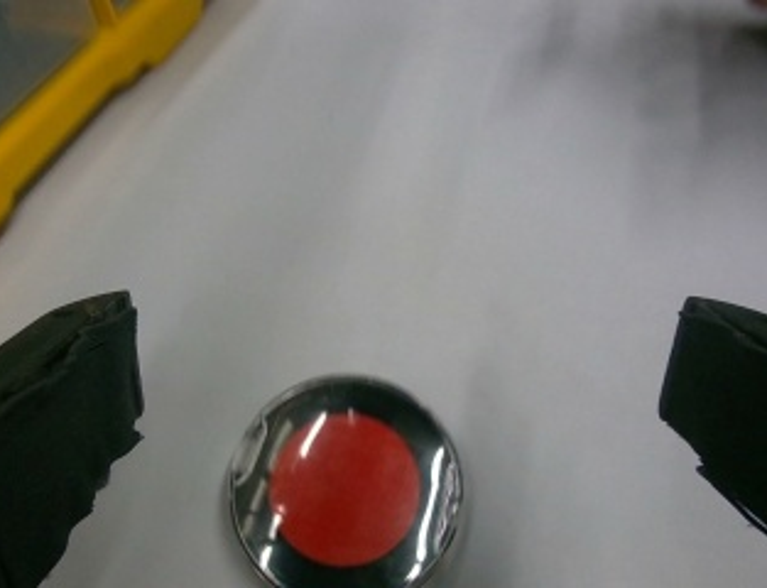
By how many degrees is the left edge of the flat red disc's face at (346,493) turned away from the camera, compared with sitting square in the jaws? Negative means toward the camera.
-1

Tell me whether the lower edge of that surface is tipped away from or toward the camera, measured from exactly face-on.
toward

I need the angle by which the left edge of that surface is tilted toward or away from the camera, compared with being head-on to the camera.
1° toward

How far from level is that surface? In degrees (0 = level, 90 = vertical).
2°

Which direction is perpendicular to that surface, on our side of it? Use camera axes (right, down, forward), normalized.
(0.07, -0.57, -0.82)

